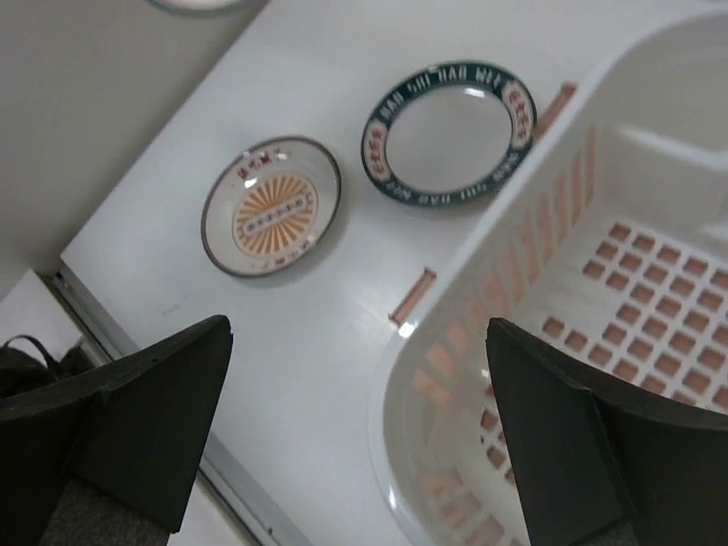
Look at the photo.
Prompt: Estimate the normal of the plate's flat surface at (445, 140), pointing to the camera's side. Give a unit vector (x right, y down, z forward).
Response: x=-0.36, y=-0.34, z=-0.87

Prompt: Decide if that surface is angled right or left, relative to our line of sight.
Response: left

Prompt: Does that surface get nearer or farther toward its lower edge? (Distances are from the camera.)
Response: nearer

